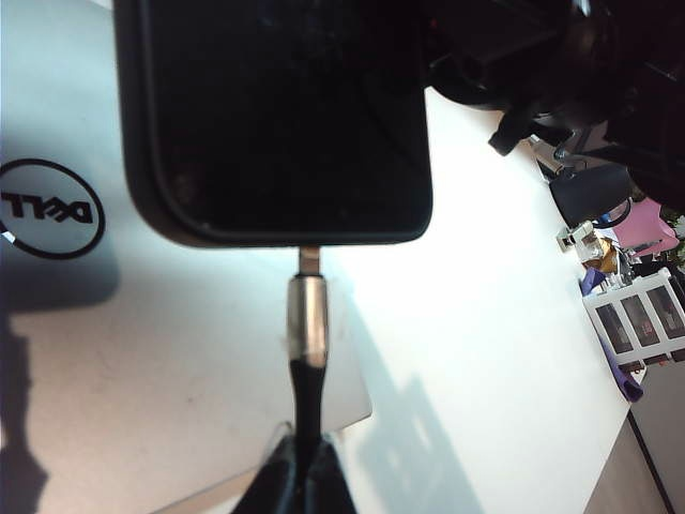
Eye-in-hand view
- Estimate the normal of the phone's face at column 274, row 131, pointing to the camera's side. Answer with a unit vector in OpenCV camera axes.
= [0.69, -0.08, -0.71]
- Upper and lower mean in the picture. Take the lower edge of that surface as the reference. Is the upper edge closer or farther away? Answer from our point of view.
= Farther away
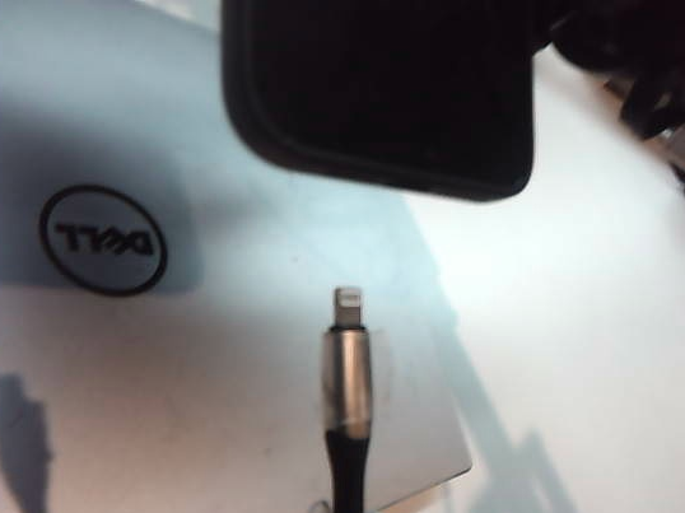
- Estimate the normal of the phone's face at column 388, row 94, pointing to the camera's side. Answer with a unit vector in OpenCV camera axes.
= [0.52, -0.13, -0.84]
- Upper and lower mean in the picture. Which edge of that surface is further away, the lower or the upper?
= Upper
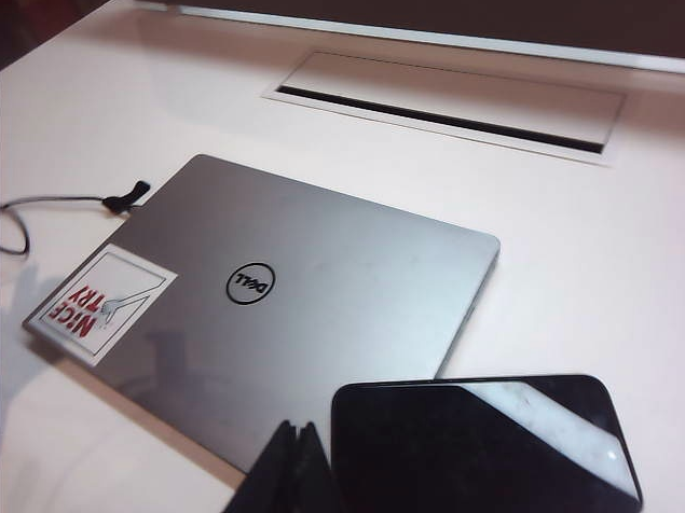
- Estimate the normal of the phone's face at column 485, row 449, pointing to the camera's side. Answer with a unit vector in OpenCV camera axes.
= [-0.08, -0.59, -0.80]
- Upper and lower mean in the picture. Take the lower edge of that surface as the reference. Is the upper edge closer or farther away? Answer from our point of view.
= Farther away
